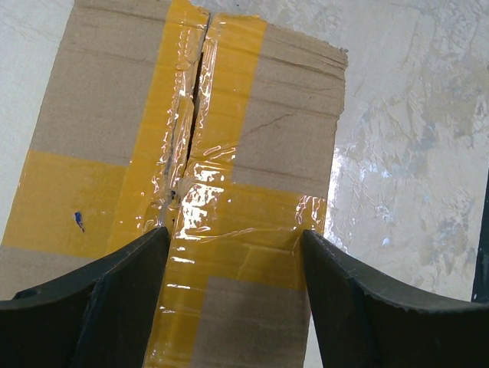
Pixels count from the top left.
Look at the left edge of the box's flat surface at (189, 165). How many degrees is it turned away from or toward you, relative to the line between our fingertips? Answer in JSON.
{"direction": "toward", "degrees": 2}

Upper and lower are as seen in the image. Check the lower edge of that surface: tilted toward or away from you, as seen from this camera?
toward

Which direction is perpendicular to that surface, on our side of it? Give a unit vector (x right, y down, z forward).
[0.03, -0.13, -0.99]

